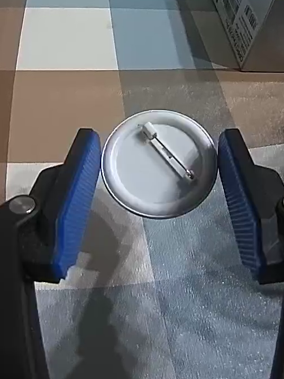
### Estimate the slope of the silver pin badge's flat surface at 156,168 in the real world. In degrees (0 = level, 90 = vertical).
17°

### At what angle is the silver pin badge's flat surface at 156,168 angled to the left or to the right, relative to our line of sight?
0°

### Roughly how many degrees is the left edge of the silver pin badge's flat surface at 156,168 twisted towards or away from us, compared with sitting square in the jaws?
1° away

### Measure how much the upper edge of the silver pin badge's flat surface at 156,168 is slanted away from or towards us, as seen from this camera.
14° away

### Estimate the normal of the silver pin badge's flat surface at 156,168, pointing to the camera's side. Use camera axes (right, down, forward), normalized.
(-0.04, -0.18, -0.98)

